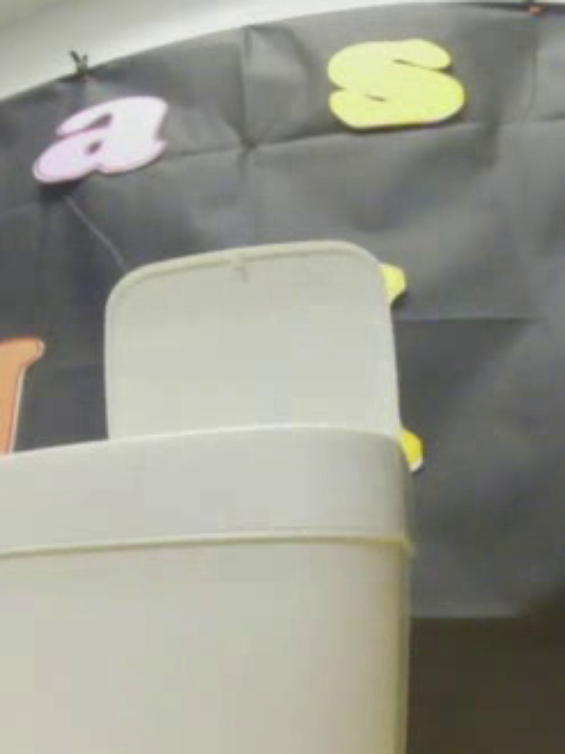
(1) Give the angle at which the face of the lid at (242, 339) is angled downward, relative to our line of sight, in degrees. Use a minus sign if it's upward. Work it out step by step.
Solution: Normal (right, down, forward): x=-0.21, y=-0.28, z=-0.94
Result: -20
